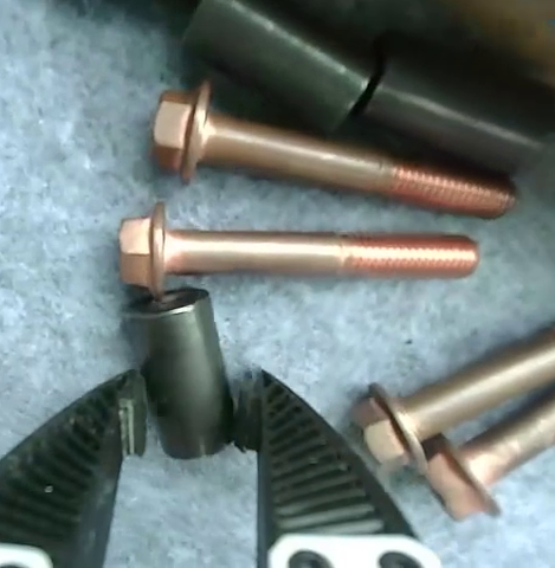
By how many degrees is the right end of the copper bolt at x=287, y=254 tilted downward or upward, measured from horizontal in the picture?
2° down
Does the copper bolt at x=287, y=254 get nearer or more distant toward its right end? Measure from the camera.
More distant
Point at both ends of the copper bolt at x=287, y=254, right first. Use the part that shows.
x=478, y=260 and x=118, y=248
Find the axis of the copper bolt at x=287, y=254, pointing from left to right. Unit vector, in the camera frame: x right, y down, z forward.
[0.97, 0.03, 0.22]
